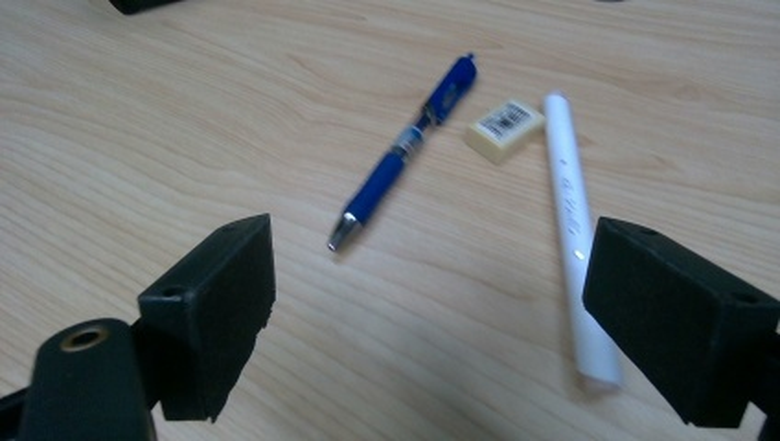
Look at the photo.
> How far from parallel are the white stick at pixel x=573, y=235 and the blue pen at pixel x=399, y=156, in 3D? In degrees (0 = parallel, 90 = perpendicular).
21°
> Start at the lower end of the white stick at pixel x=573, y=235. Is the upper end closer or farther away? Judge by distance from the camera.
Farther away
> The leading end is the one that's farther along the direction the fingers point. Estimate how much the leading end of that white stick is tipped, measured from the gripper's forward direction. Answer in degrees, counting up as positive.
38
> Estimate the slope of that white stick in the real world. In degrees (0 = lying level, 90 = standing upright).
1°
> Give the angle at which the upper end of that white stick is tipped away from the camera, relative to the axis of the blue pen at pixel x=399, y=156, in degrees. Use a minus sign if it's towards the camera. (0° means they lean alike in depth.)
-5
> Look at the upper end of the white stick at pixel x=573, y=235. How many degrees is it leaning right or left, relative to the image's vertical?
7° left
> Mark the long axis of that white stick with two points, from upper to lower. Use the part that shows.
x=556, y=91 and x=591, y=386
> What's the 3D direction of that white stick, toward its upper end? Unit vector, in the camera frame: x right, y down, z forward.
(0.15, -0.82, 0.55)
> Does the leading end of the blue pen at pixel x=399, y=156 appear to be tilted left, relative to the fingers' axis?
No
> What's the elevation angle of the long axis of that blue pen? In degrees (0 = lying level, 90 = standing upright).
0°
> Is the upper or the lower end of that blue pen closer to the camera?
Lower
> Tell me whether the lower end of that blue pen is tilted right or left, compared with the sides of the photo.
Left
